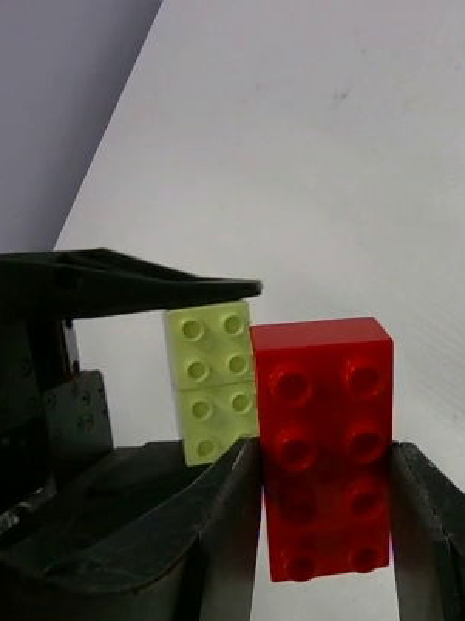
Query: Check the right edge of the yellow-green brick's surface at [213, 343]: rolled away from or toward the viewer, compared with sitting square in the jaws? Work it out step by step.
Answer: Normal (right, down, forward): x=0.18, y=0.10, z=-0.98
Line between the fingertips: x=0.99, y=-0.02, z=-0.17
Result: Away
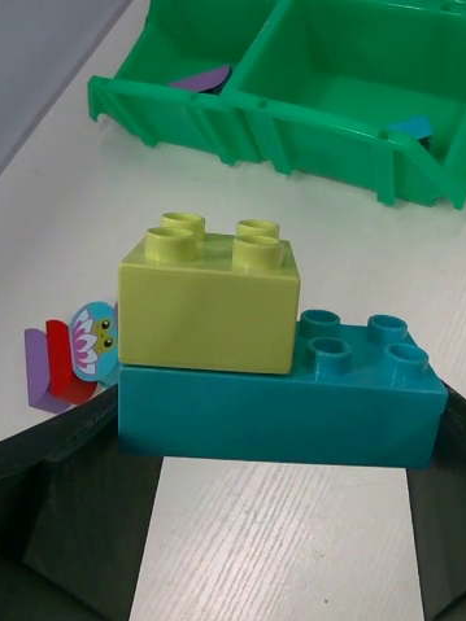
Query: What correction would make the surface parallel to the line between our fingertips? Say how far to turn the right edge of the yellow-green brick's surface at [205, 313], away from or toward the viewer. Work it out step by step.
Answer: Normal (right, down, forward): x=-0.08, y=0.44, z=-0.89
Line between the fingertips: x=0.99, y=0.00, z=-0.13
Result: Turn it toward the viewer by 3 degrees
